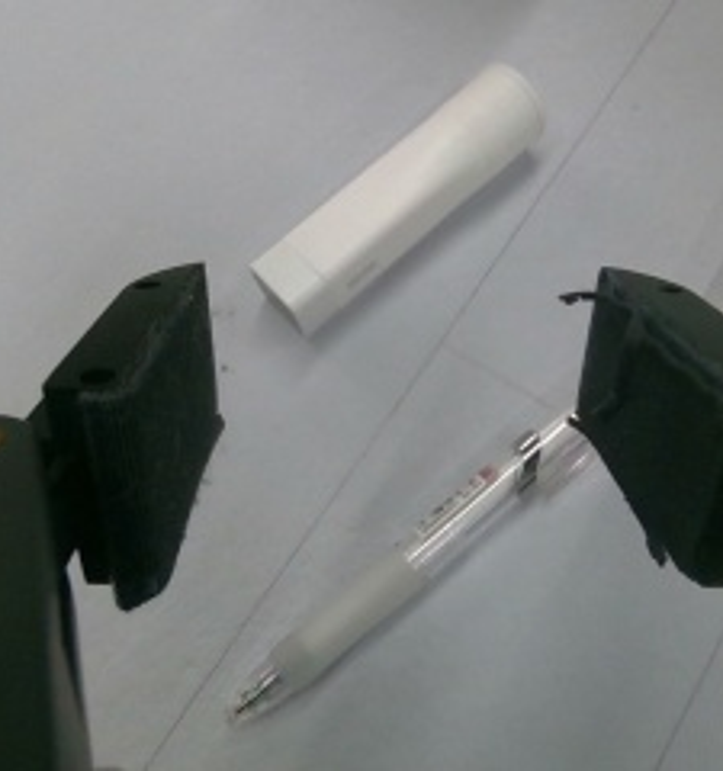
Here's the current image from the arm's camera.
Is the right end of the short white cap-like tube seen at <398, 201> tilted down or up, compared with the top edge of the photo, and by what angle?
Up by 40°.
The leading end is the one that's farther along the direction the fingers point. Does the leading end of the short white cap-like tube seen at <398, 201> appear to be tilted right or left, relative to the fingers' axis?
Right.
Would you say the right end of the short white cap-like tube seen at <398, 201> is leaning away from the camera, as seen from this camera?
Yes.
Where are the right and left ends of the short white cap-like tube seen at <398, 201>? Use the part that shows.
<532, 88> and <276, 303>
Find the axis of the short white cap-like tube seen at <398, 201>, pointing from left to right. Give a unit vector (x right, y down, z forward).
(0.75, -0.65, 0.09)
